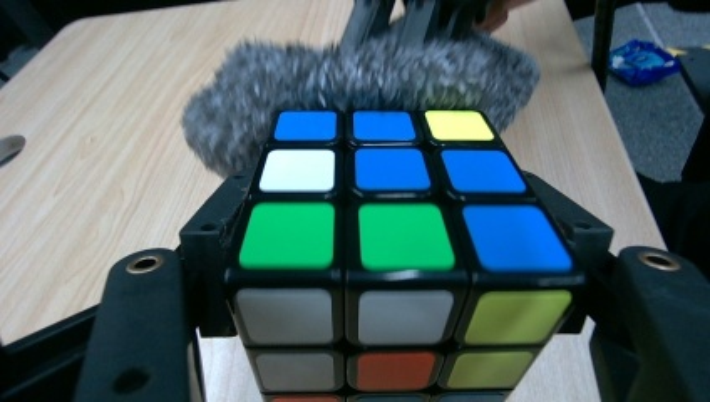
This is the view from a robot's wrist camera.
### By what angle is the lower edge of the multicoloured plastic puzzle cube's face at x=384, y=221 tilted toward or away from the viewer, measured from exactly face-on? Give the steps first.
Normal (right, down, forward): (0.01, -0.73, -0.68)
Result: 44° toward.

